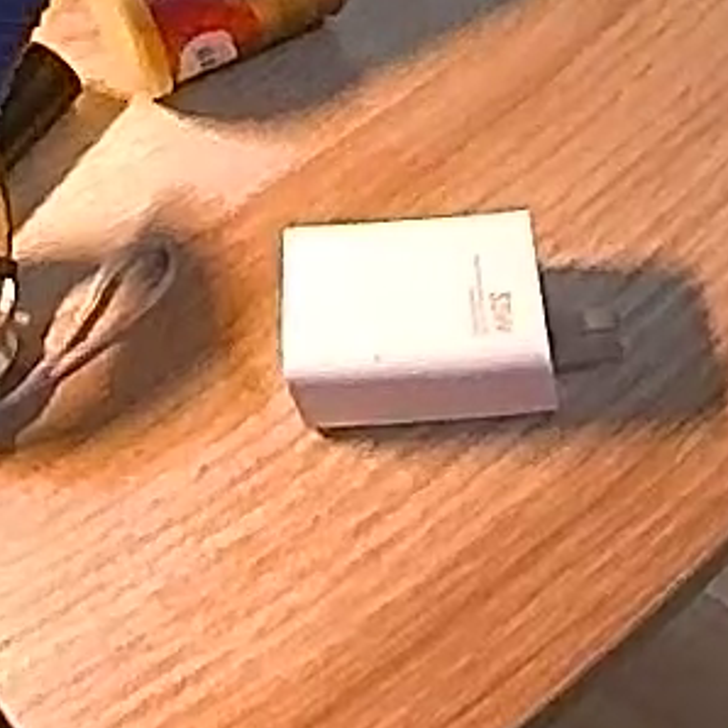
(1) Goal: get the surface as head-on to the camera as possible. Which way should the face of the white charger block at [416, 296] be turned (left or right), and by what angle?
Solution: turn it right by 9°
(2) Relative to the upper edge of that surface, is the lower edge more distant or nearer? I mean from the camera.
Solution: nearer
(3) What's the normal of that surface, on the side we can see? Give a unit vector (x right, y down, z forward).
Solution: x=-0.15, y=-0.51, z=-0.85
